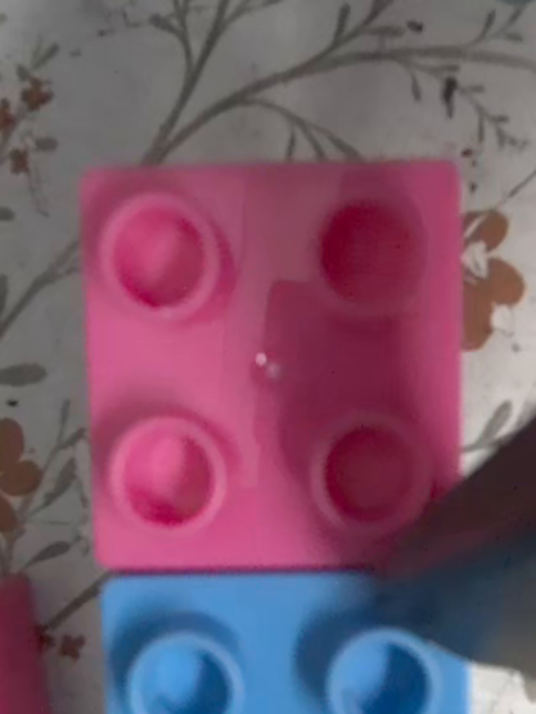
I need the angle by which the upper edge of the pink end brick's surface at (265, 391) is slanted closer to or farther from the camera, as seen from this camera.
0 degrees
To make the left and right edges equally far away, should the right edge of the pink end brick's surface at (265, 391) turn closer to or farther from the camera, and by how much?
Turn it 5 degrees farther from the camera
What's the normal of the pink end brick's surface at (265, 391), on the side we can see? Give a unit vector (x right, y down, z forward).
x=-0.09, y=-0.03, z=-1.00
